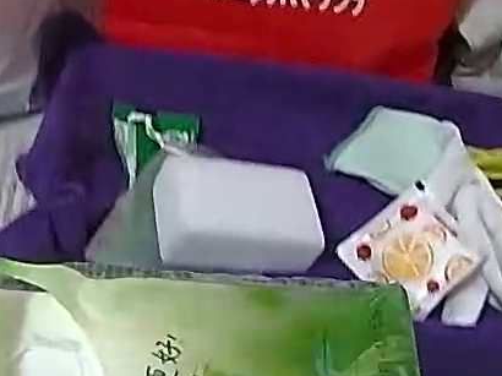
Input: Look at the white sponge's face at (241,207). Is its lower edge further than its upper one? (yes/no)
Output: No.
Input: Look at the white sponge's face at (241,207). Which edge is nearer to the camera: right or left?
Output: Left.
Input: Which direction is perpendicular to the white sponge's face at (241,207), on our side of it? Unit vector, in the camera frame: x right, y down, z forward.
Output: (0.38, -0.59, -0.71)
